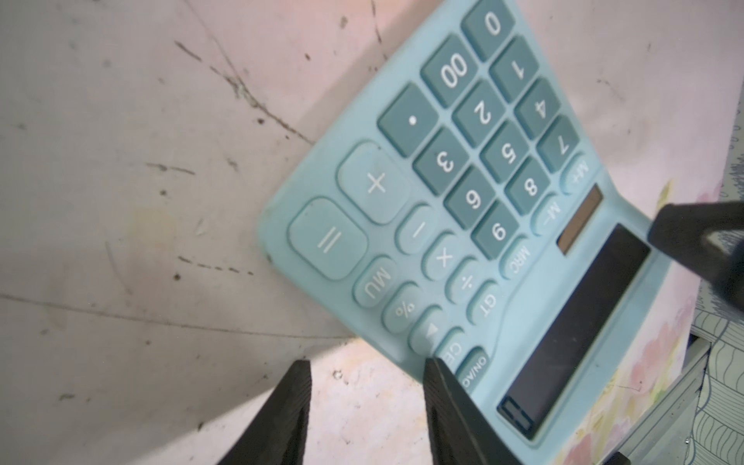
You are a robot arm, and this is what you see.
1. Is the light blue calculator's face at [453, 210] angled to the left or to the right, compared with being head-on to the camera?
right
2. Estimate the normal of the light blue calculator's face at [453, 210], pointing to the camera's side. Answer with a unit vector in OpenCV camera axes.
[0.33, 0.15, -0.93]
